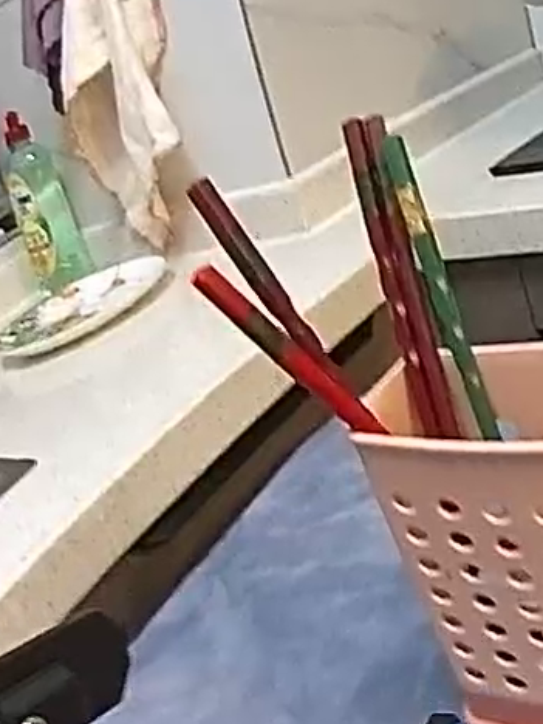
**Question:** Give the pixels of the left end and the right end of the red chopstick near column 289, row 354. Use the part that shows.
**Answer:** column 196, row 271 and column 383, row 436

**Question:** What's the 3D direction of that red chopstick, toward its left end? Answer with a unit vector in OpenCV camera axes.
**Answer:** x=-0.72, y=-0.60, z=-0.36

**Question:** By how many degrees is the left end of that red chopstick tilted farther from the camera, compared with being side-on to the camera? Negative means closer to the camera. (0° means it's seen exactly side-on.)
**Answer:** -22

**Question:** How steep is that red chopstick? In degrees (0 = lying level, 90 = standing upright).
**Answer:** 64 degrees

